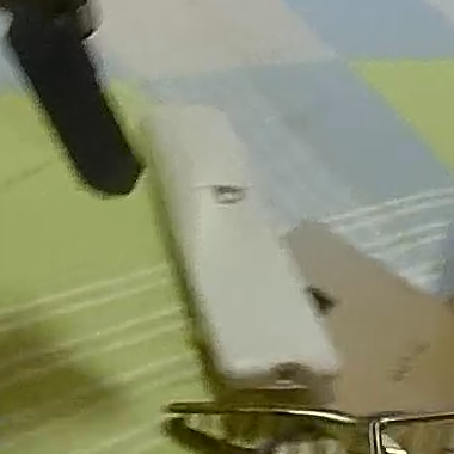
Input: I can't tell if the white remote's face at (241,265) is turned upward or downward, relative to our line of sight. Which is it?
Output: upward
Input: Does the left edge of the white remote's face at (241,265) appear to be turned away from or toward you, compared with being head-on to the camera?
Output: toward me
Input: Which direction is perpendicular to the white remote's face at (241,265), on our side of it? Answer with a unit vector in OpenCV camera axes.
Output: x=0.23, y=-0.74, z=-0.63
